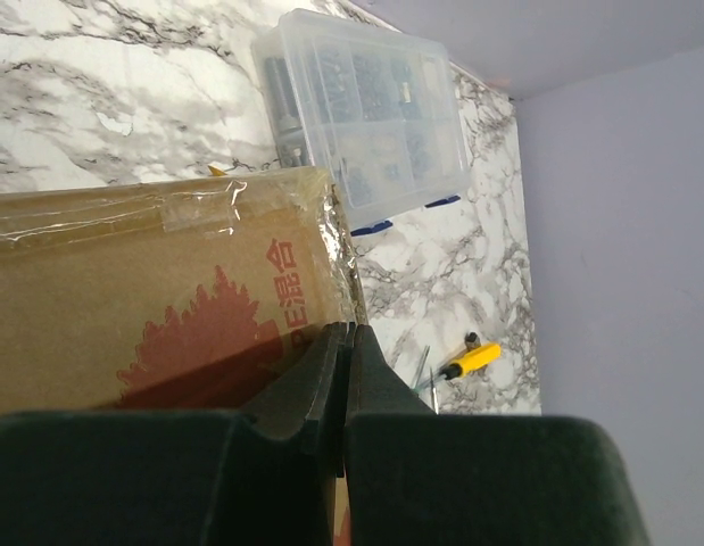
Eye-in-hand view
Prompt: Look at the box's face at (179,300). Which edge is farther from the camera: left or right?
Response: the right edge

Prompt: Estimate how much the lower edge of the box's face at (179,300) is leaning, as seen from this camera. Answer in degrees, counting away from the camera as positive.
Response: -1

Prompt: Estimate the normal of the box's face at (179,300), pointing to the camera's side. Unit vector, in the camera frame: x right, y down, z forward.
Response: x=0.74, y=-0.06, z=-0.67

